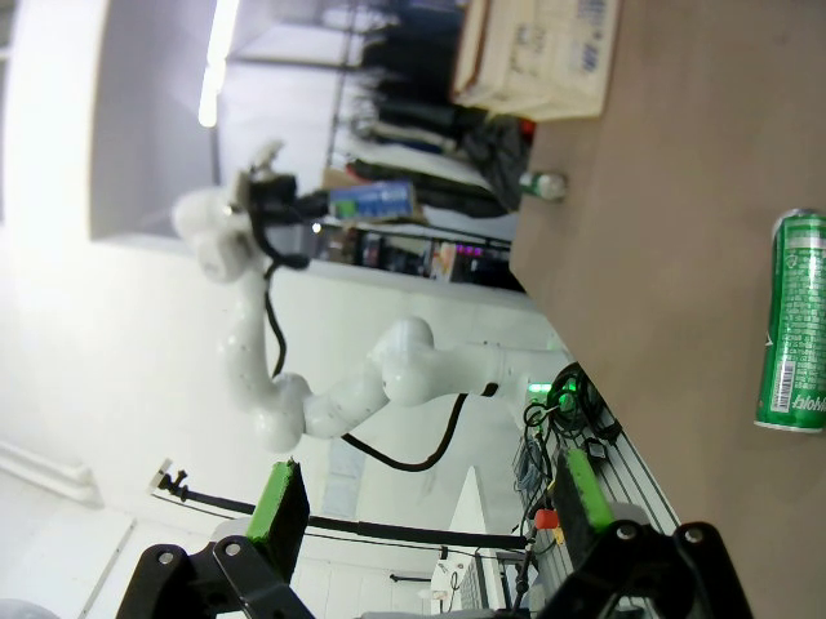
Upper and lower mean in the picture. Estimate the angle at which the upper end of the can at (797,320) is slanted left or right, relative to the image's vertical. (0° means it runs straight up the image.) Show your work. Ends: upper (796,210); lower (785,430)
Result: Right by 3 degrees
